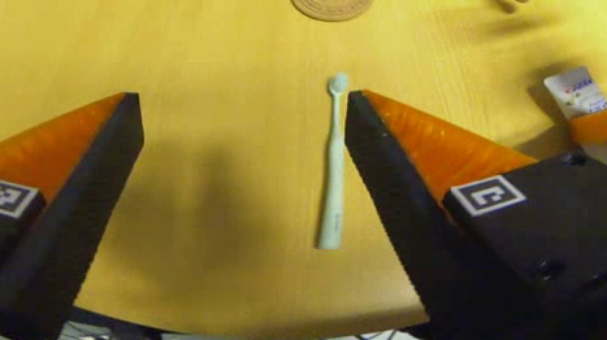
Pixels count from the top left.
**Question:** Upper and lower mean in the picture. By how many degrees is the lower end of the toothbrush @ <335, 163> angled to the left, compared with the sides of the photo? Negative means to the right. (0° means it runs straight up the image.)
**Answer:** 3

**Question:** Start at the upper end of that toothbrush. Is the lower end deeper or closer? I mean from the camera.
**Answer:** closer

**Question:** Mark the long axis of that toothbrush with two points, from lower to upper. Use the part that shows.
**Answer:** <327, 249> and <338, 73>

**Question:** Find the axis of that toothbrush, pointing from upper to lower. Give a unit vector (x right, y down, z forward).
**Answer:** (-0.07, 0.93, -0.37)

